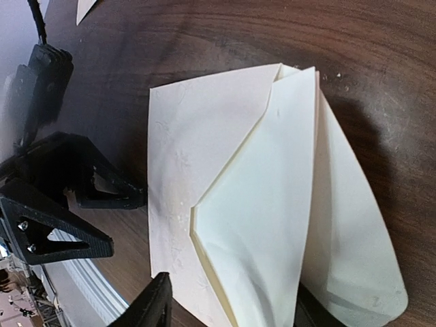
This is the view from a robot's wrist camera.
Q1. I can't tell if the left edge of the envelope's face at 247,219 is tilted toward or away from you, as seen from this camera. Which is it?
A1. Away from me.

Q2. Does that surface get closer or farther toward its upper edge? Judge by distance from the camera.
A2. Closer.

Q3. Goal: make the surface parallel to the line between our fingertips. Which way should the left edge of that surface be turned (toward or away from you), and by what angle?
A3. Turn it toward me by 45 degrees.

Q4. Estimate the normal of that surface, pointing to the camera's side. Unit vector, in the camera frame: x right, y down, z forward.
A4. x=-0.73, y=0.07, z=-0.68

